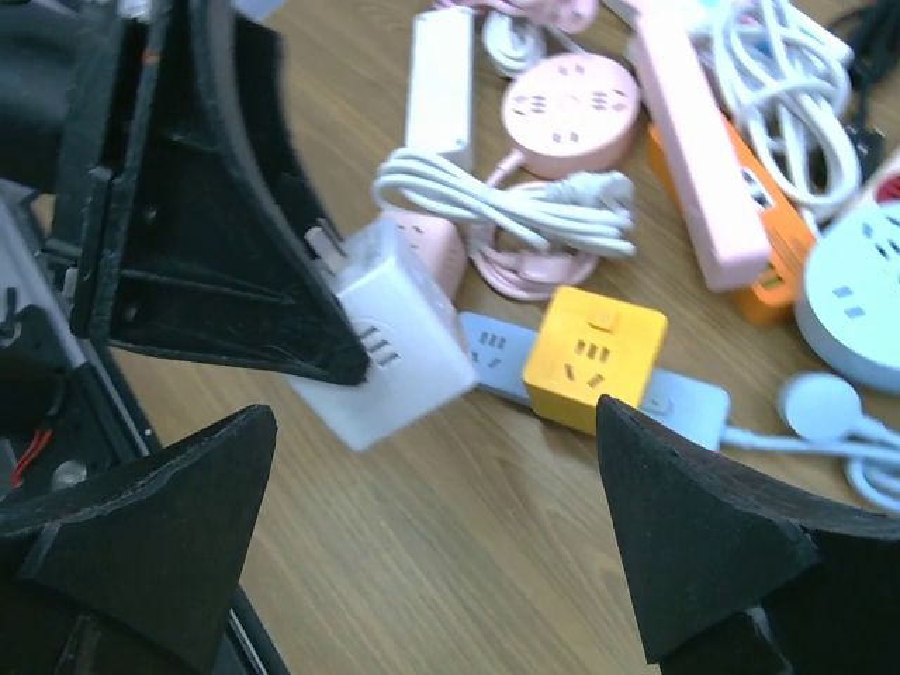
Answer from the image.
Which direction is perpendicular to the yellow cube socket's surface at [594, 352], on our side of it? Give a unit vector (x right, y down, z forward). x=-0.25, y=-0.38, z=-0.89
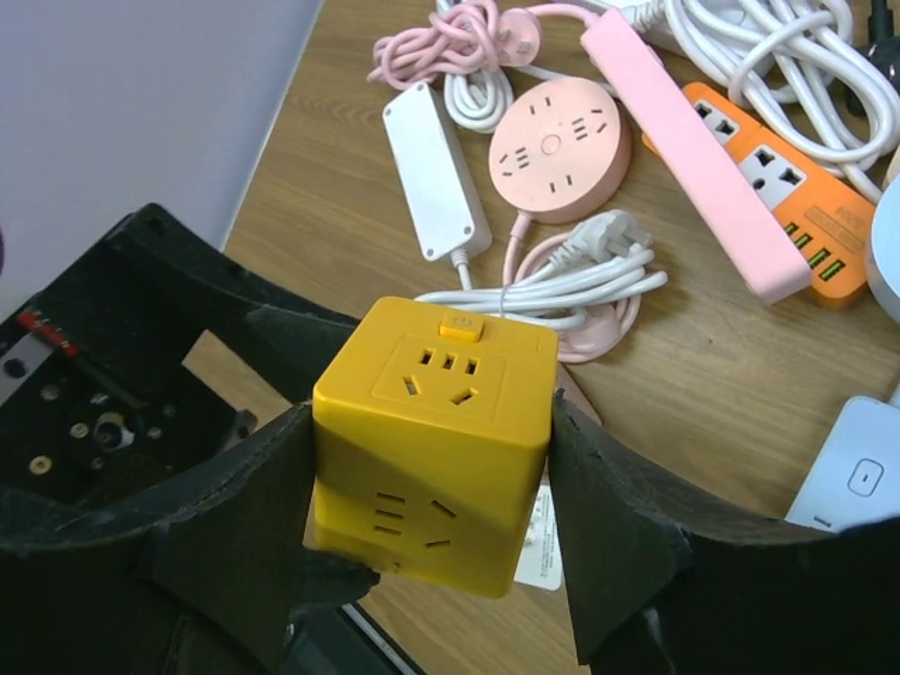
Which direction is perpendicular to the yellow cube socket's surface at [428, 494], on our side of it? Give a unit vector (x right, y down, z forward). x=-0.18, y=0.47, z=-0.87
